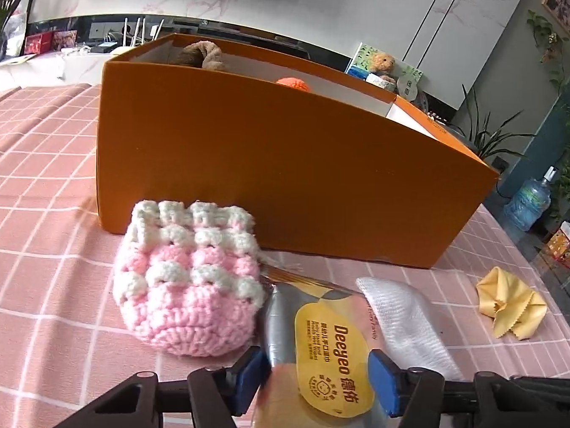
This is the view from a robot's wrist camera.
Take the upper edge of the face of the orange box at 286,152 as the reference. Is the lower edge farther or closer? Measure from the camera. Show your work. Normal (right, down, forward): (0.15, 0.60, -0.79)
Result: farther
